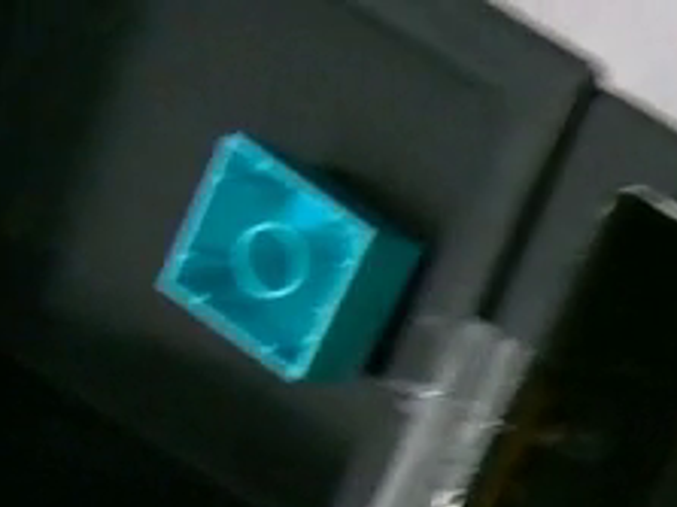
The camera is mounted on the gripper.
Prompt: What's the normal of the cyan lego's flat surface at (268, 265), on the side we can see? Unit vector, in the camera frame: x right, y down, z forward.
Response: (-0.51, -0.07, -0.86)

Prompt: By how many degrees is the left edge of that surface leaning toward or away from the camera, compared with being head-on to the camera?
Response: 33° away from the camera

